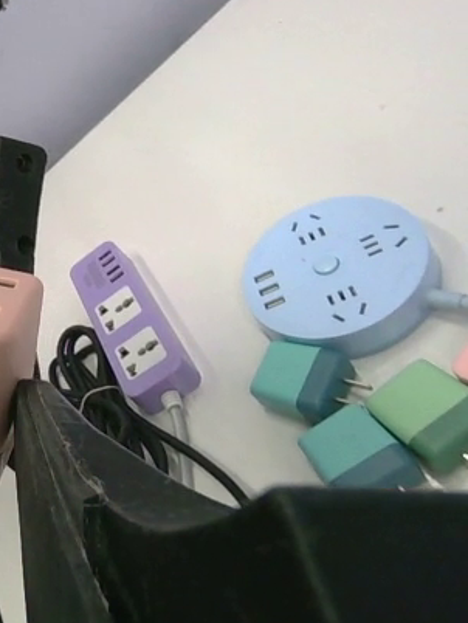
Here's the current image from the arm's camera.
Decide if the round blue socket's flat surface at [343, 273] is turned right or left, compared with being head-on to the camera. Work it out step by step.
Normal (right, down, forward): x=-0.39, y=-0.49, z=-0.78
Result: left
